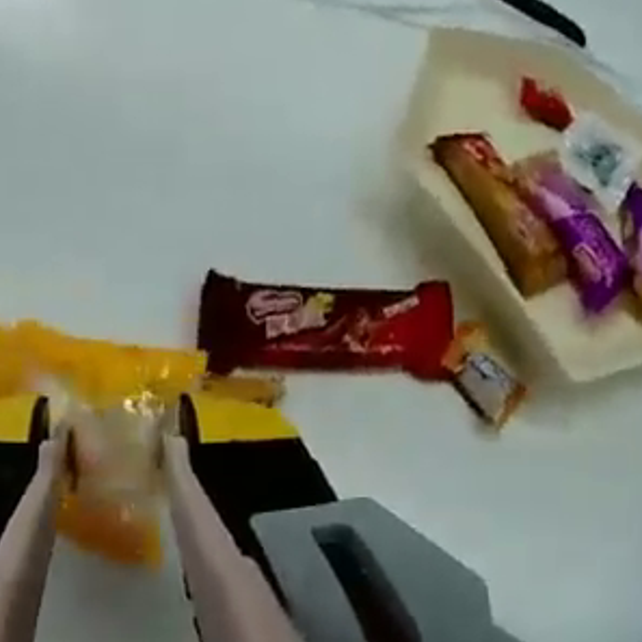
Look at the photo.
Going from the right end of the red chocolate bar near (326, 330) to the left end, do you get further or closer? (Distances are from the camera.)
closer
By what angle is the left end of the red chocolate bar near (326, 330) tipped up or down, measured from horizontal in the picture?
up by 1 degree
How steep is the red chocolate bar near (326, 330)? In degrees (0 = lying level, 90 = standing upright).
1 degree
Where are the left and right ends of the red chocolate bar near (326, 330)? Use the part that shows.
(198, 324) and (453, 329)
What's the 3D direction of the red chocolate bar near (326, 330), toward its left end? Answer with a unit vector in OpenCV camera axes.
[-0.97, -0.05, -0.22]
